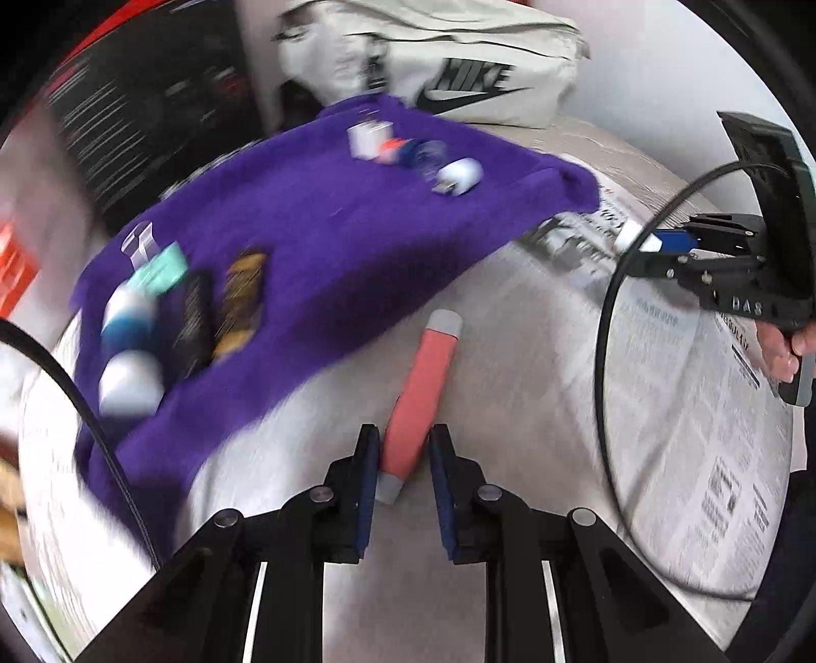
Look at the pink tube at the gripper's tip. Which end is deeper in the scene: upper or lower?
the upper end
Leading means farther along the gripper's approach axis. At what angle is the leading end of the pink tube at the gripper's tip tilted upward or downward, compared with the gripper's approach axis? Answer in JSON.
{"direction": "up", "degrees": 48}
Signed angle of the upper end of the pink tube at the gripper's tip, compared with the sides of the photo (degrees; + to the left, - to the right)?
-20
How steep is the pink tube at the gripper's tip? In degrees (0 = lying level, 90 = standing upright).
1°
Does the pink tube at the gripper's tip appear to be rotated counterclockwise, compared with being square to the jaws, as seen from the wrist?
no
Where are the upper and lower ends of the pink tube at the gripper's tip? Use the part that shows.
(450, 310) and (380, 503)
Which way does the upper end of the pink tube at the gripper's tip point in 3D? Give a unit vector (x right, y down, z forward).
(0.33, -0.80, 0.49)
